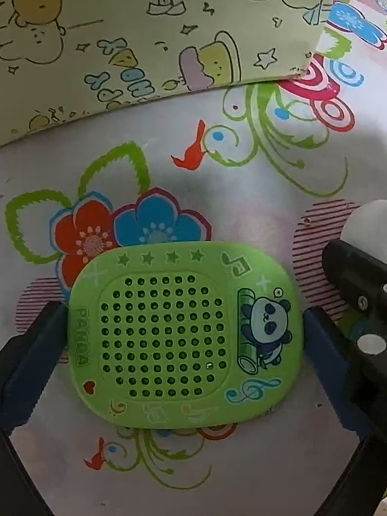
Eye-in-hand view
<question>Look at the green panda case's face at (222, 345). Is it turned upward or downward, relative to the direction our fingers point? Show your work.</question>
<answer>Normal (right, down, forward): (0.02, -0.24, -0.97)
Fingers: (-0.04, -0.38, 0.93)
Result: upward</answer>
